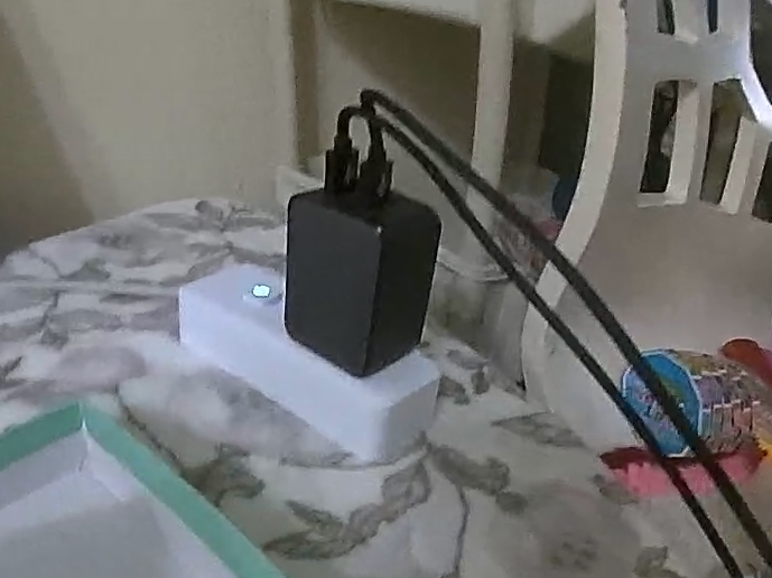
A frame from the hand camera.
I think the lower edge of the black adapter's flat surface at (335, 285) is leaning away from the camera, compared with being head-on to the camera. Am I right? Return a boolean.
true
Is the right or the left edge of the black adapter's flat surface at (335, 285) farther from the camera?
the left edge
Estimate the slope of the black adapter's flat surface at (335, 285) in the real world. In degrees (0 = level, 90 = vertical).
89 deg
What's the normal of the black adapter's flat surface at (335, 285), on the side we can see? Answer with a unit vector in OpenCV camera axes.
(-0.56, 0.30, -0.77)
